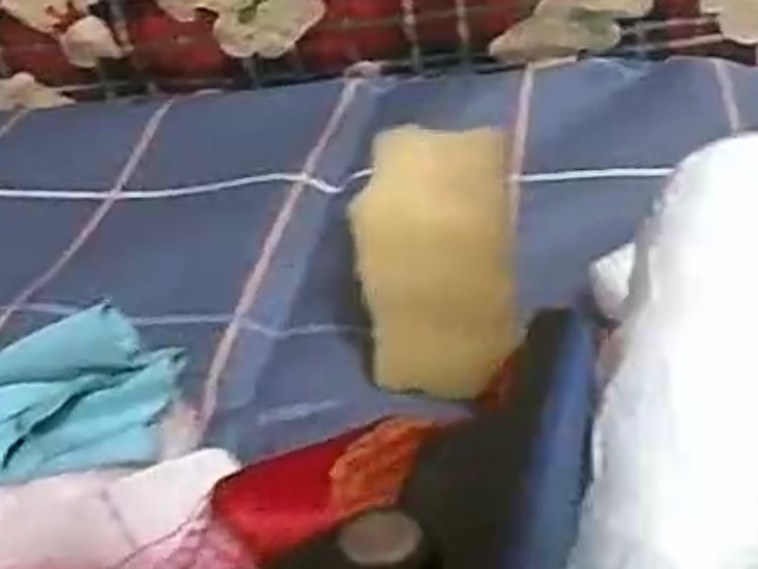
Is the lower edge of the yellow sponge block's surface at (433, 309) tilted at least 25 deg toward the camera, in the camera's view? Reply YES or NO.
NO

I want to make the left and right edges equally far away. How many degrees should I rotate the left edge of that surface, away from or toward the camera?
Turn it toward the camera by 13 deg.

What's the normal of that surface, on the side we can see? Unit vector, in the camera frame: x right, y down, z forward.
x=-0.22, y=0.56, z=-0.80

